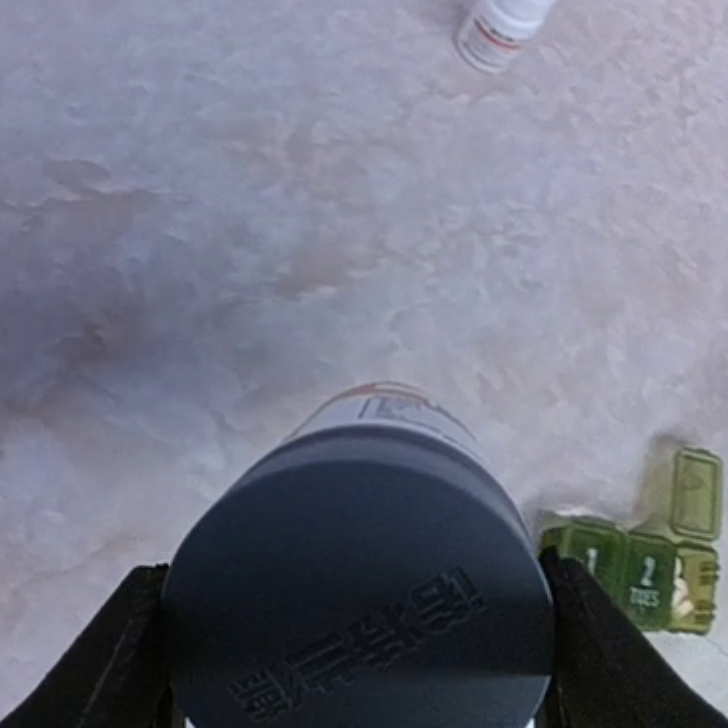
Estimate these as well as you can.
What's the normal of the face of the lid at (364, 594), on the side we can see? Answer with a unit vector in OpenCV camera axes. (-0.06, 0.01, -1.00)
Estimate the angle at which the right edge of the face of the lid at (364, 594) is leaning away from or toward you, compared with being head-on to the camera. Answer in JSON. {"direction": "toward", "degrees": 4}
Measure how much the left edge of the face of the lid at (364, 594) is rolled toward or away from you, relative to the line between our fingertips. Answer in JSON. {"direction": "away", "degrees": 4}
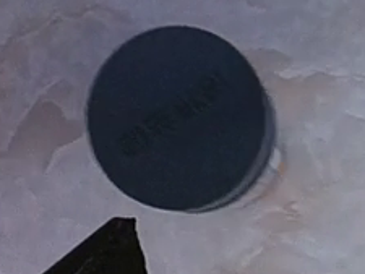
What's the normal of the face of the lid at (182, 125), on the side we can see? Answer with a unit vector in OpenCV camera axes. (-0.21, -0.12, -0.97)
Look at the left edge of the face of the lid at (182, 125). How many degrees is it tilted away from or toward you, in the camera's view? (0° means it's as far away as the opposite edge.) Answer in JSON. {"direction": "away", "degrees": 12}
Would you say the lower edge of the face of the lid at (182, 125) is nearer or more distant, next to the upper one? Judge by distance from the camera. Nearer
